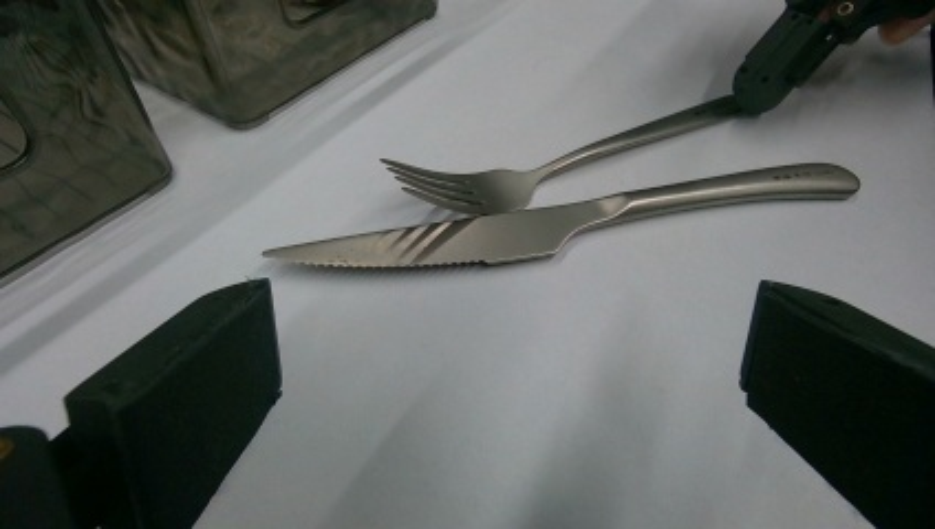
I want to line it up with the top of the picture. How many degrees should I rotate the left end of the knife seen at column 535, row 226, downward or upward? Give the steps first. Ends: left column 267, row 274; right column 857, row 168
Result: Turn it 10 degrees up.
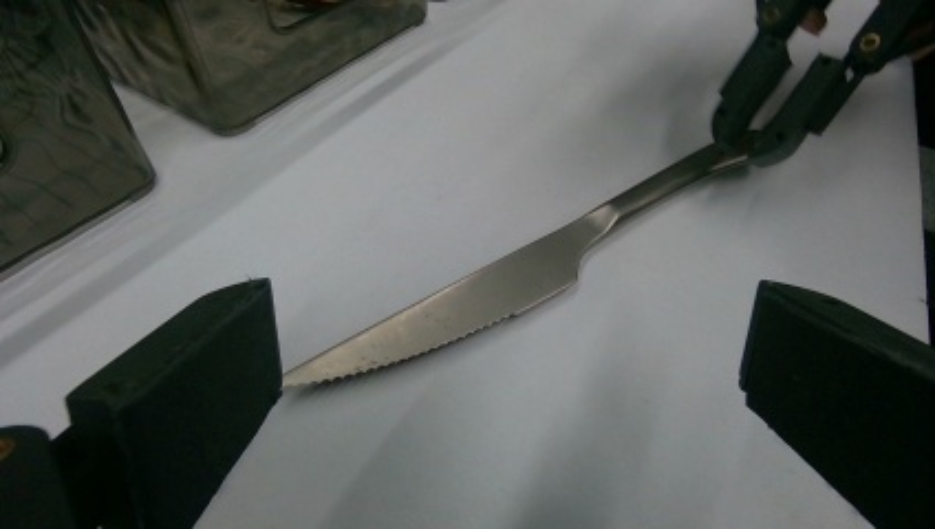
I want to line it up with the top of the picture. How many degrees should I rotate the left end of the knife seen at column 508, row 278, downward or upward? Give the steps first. Ends: left column 293, row 401; right column 738, row 146
Result: Turn it 30 degrees up.
